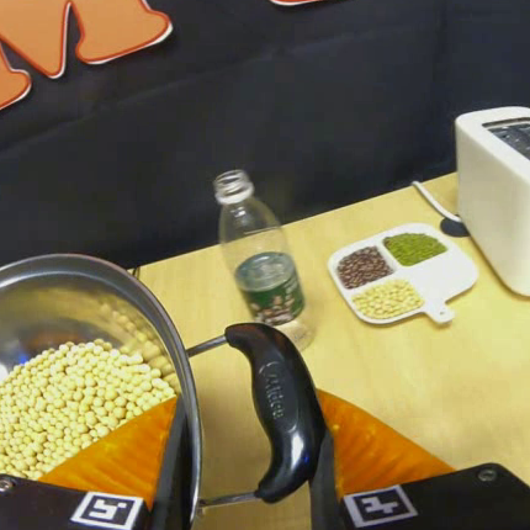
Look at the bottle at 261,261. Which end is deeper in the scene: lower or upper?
lower
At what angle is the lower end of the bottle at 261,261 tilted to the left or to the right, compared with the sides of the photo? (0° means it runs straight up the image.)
right by 23°
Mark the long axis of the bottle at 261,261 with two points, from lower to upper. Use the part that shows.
298,349 and 222,173
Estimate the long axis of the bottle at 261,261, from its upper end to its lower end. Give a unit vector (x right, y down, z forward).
x=0.32, y=0.84, z=0.45
